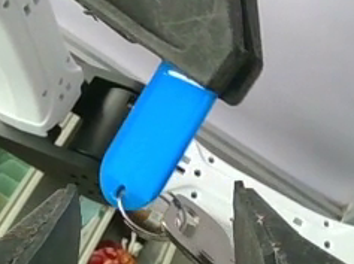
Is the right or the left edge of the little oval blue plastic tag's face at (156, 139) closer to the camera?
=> right
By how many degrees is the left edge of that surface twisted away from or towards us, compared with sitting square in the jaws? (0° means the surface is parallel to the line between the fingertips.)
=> 26° away
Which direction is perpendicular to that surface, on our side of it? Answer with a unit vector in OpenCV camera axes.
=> (-0.46, -0.32, -0.83)
